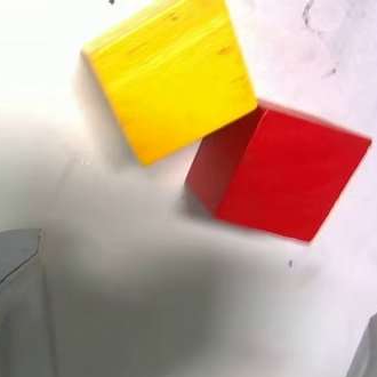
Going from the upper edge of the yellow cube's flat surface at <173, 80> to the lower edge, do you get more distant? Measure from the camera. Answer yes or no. yes
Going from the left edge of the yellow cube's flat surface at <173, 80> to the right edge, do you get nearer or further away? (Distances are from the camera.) further away
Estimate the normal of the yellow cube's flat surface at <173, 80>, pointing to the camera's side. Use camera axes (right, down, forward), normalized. (0.27, 0.35, -0.90)
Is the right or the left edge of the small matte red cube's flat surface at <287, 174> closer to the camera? left
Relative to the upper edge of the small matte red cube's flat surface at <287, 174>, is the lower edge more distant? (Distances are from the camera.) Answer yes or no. yes
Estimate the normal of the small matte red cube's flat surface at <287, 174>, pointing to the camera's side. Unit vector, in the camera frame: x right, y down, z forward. (0.26, 0.37, -0.89)
